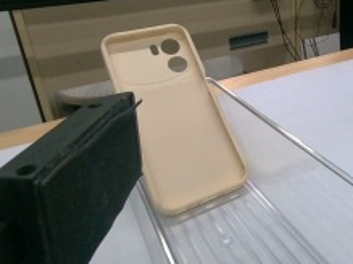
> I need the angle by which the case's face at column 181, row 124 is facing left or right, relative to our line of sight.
4 degrees right
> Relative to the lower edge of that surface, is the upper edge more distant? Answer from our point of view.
yes
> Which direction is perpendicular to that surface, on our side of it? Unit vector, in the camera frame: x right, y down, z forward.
(0.04, -0.37, -0.93)
